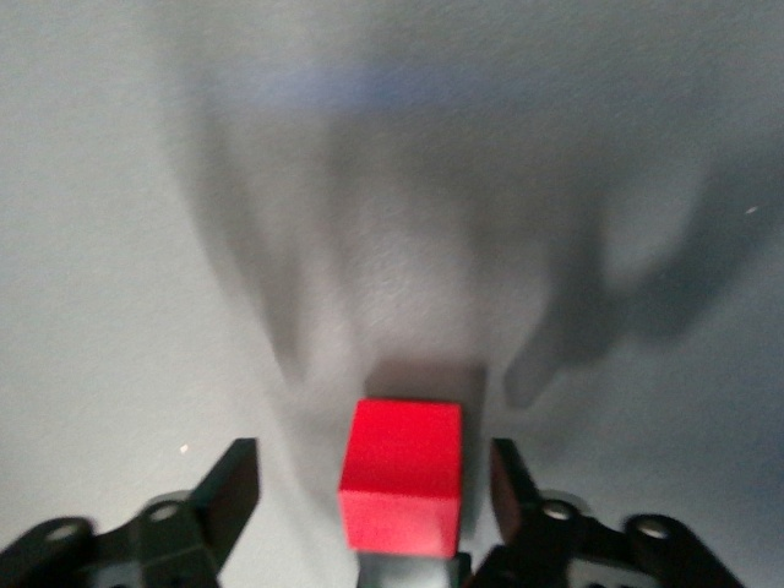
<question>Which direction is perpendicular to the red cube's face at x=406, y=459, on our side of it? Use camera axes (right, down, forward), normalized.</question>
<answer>(-0.03, -0.78, -0.62)</answer>
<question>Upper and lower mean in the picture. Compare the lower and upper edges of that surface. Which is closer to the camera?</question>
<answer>lower</answer>
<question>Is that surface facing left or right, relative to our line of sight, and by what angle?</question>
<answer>1 degree left</answer>
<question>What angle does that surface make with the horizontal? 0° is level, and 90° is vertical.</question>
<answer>84 degrees</answer>
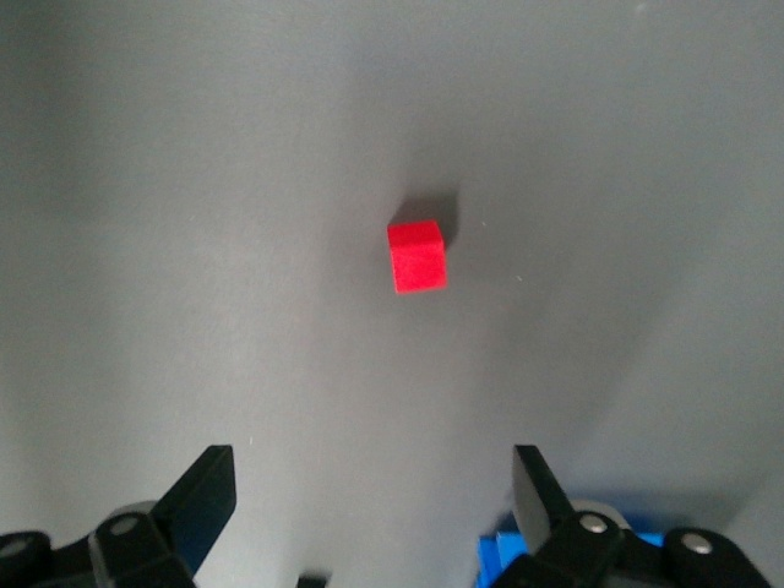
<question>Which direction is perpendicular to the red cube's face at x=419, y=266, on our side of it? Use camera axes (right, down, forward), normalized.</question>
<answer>(-0.02, 0.40, -0.92)</answer>
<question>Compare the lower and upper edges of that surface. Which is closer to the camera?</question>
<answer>upper</answer>
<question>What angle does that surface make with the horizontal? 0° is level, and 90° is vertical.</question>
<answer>9 degrees</answer>
